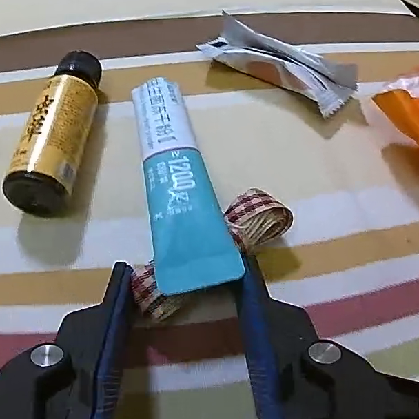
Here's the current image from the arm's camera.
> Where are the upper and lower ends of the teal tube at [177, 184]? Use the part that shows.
[154, 78] and [201, 290]
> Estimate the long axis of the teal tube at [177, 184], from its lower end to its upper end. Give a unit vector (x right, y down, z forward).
x=-0.21, y=-0.76, z=0.61
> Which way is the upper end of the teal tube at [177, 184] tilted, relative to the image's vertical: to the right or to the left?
left
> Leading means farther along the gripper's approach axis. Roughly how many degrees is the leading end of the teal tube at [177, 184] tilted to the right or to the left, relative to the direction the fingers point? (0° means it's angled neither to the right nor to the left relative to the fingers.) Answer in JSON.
{"direction": "left", "degrees": 11}
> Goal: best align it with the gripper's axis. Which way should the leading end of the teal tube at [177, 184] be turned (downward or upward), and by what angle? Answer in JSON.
{"turn": "down", "degrees": 30}
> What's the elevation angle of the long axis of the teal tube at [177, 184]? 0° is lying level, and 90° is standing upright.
7 deg
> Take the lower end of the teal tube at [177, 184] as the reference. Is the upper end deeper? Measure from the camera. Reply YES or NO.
YES
